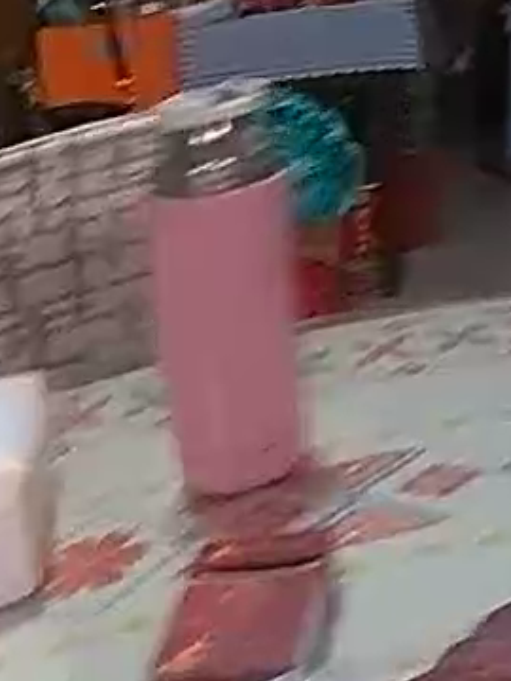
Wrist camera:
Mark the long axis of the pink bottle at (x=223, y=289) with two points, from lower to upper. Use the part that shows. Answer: (x=243, y=491) and (x=218, y=87)
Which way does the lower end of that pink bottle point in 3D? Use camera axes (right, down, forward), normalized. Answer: [0.12, 0.95, 0.29]
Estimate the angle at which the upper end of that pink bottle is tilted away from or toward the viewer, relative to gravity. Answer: 2° away.
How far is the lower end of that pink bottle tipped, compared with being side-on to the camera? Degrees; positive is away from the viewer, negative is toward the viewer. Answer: 15
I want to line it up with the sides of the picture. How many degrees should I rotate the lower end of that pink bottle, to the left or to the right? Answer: Turn it 4° left.
